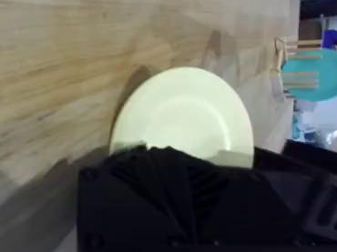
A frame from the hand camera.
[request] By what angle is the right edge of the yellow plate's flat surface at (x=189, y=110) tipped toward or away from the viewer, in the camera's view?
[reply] 39° away
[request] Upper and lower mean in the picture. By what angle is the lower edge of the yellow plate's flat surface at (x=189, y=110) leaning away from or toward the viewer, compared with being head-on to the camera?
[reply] 10° away
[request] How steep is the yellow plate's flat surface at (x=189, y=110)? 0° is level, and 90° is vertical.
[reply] 32°
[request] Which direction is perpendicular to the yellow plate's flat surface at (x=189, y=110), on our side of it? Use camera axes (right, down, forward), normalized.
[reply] x=0.57, y=0.18, z=-0.80
